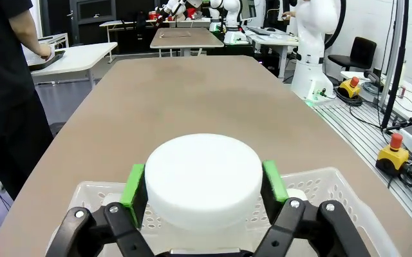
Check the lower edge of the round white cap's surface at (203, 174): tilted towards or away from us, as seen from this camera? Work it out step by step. Normal (right, down, forward): [-0.03, -0.87, -0.50]
Result: towards us
